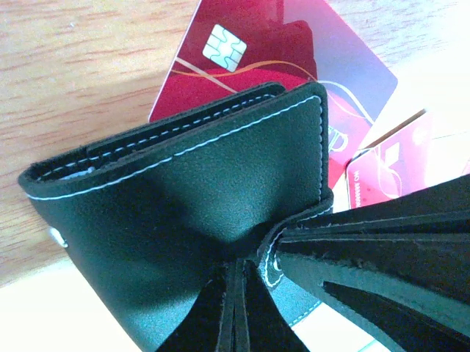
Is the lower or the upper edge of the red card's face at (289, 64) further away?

the lower edge

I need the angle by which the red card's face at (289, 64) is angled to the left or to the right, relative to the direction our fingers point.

to the right by 28 degrees

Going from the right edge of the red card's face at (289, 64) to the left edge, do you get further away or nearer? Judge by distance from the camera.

nearer

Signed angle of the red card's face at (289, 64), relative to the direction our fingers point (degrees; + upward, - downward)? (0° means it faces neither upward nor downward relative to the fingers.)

-4

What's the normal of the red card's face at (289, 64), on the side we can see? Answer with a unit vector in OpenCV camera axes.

[0.47, 0.45, -0.76]

